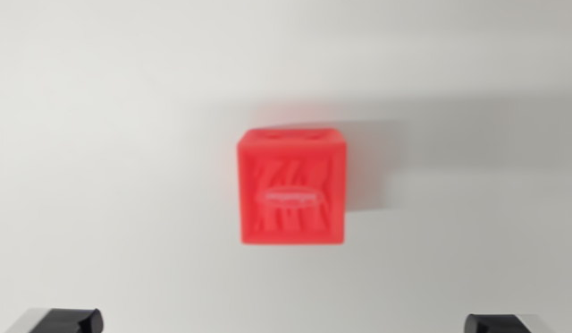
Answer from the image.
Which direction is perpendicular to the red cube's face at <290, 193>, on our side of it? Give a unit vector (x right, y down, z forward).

[0.00, 0.17, -0.99]

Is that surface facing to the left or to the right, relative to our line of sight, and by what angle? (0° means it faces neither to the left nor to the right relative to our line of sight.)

0°

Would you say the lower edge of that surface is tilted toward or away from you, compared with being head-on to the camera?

Away

